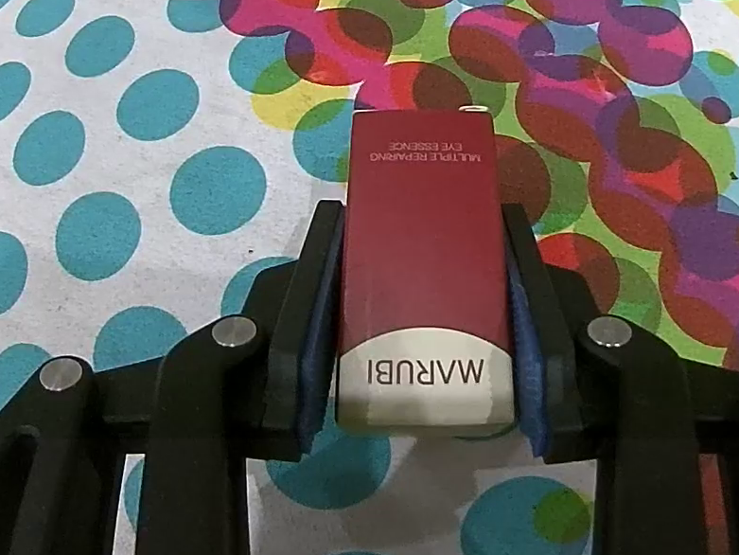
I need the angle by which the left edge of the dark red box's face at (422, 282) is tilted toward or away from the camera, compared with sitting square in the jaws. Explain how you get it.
Normal (right, down, forward): x=-0.07, y=-0.31, z=-0.95
Line between the fingertips: x=1.00, y=0.02, z=-0.08
Result: 0 deg
